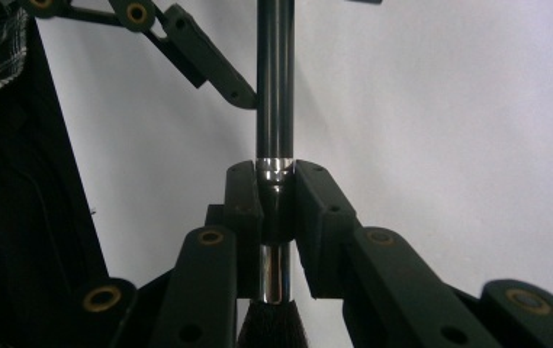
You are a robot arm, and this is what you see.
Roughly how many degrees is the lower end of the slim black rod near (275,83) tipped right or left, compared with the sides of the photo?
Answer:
0°
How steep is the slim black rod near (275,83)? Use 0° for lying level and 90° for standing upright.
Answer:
6°
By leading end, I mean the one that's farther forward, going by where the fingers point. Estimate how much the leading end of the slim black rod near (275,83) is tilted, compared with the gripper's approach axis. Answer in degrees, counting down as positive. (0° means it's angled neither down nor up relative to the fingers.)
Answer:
-75
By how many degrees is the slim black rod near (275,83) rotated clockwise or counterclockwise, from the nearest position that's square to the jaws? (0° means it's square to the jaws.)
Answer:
1° counterclockwise
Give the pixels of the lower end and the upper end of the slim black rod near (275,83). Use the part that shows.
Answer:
(275,157) and (274,0)
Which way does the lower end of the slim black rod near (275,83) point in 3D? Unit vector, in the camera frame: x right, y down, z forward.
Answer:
(0.00, 1.00, 0.05)
